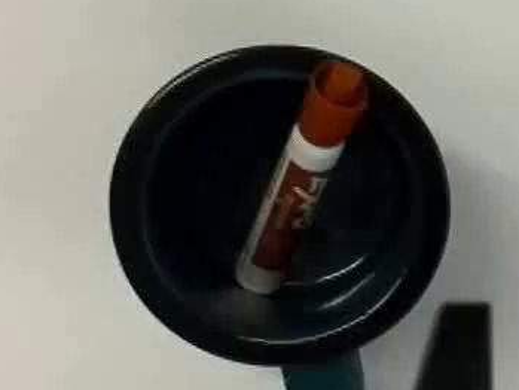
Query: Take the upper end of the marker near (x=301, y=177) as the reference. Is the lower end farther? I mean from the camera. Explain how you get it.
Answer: Ends: lower (x=251, y=291); upper (x=350, y=64)
Axis, upper to lower (right, down, forward): [-0.23, 0.59, 0.78]
Result: Yes.
